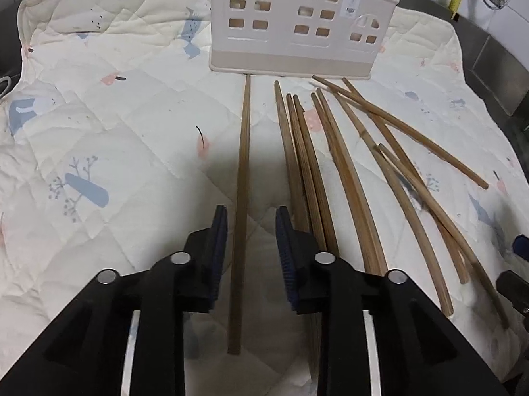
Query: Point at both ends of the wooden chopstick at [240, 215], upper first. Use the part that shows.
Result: [248, 74] and [234, 354]
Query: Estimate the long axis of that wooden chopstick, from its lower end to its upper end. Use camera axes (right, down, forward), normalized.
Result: [0.00, -0.89, 0.45]
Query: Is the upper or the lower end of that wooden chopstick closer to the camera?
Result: Lower
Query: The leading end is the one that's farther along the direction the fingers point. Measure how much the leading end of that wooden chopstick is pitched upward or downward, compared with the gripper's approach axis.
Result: Up by 37 degrees
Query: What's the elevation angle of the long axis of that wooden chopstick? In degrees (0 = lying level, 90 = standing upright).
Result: 0 degrees
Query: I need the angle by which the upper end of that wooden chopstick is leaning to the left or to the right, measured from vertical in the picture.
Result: Right by 3 degrees
